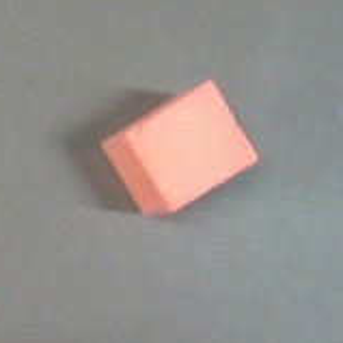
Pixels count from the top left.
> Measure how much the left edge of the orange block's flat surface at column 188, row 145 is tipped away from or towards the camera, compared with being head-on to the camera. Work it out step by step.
Normal (right, down, forward): [0.30, -0.06, -0.95]
Result: 19 deg towards
